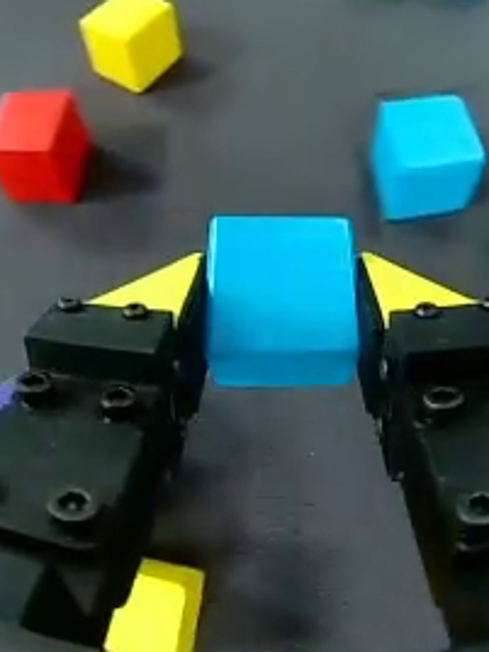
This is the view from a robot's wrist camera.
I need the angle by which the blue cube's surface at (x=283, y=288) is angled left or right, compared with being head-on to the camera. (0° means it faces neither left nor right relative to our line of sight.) 0°
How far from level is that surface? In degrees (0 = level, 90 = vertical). 2°
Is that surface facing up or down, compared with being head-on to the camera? up
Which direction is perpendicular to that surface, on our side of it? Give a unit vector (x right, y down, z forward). [-0.06, -0.31, -0.95]
